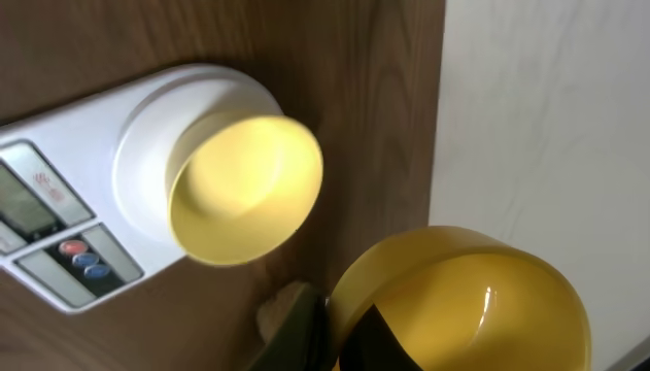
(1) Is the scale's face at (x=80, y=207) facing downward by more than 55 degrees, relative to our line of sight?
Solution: nope
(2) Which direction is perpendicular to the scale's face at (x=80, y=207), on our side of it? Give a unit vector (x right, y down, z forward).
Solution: [0.53, 0.52, -0.67]
